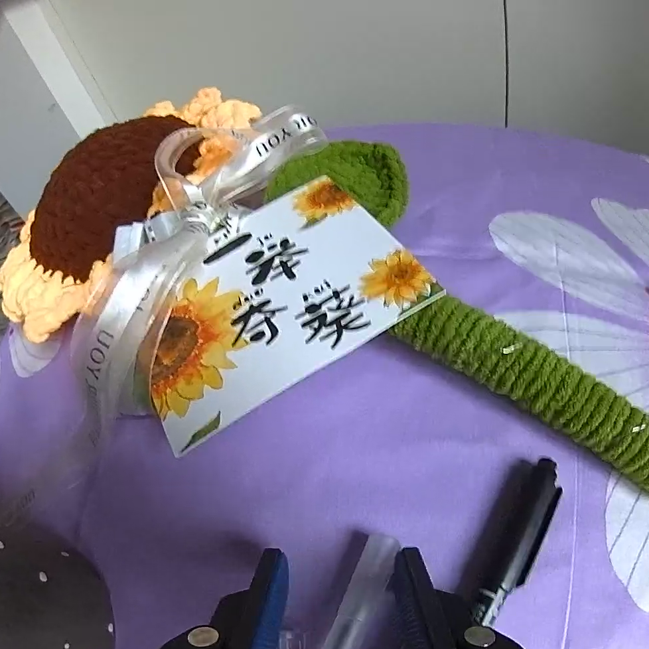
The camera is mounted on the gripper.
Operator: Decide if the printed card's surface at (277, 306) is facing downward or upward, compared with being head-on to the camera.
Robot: up
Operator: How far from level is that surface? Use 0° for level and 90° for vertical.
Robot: 7°
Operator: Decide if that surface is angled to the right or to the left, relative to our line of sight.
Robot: left
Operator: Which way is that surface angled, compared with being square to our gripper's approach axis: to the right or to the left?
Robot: left
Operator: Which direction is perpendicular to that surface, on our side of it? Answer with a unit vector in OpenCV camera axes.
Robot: [-0.21, -0.52, -0.82]
